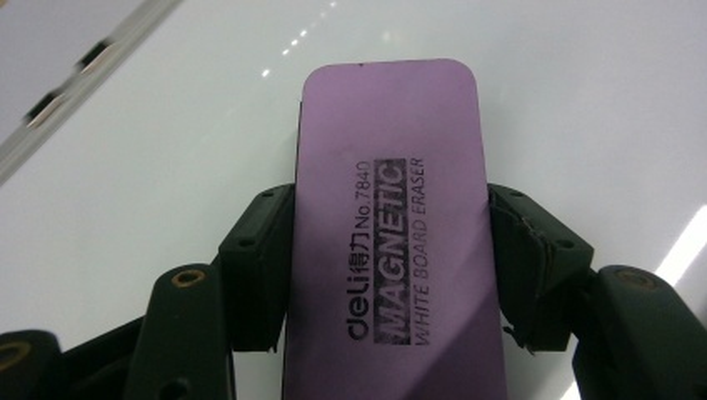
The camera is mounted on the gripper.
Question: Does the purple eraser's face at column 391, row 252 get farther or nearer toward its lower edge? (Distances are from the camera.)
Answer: Nearer.

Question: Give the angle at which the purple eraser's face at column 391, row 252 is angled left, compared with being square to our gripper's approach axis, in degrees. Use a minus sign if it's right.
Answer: 5

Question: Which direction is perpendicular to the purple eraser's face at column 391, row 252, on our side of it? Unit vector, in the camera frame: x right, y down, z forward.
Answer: (-0.07, -0.31, -0.95)

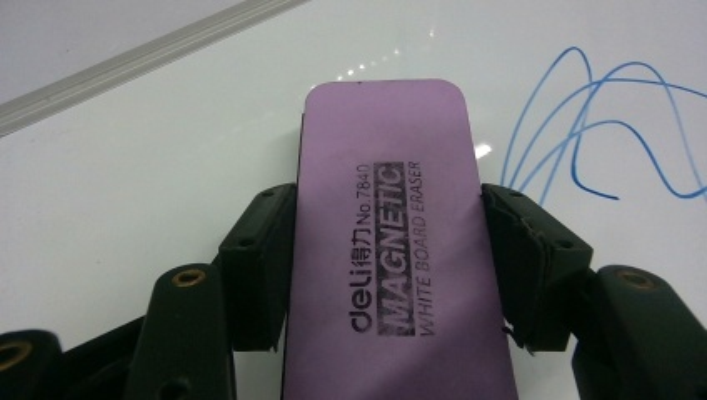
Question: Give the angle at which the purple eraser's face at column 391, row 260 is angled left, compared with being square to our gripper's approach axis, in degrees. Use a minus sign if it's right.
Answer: 2

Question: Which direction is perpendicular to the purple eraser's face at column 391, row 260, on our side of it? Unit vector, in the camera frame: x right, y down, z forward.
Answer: (-0.02, -0.40, -0.91)

